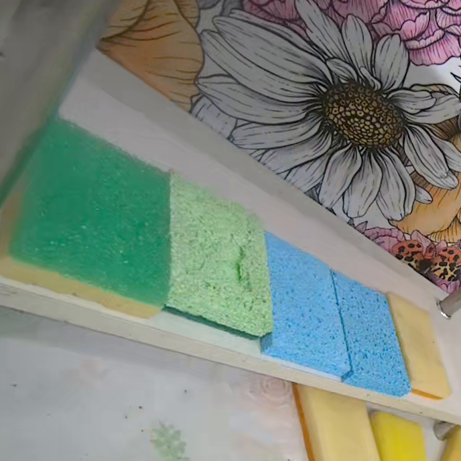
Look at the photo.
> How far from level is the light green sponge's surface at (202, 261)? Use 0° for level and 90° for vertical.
1°
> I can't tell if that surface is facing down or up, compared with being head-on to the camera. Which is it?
Up
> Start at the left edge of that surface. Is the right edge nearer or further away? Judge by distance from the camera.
Further away
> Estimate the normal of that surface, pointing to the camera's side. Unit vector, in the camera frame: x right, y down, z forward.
[0.55, -0.61, -0.57]
